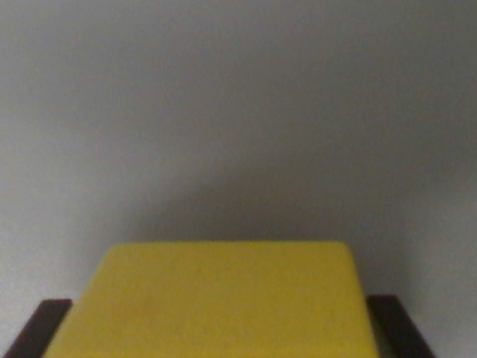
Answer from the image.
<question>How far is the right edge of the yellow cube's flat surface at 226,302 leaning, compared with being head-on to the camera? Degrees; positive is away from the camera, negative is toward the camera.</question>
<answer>-4</answer>
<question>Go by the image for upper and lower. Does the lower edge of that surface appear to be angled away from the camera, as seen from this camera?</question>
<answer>no</answer>
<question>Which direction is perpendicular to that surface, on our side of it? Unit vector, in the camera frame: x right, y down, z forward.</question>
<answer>(-0.03, -0.93, -0.37)</answer>
